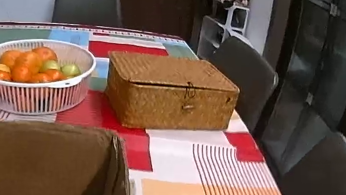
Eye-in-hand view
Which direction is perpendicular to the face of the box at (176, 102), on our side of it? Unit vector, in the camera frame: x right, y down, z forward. (0.37, 0.44, -0.82)
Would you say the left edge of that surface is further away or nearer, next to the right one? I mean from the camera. Nearer.
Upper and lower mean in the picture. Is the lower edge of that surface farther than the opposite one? Yes.
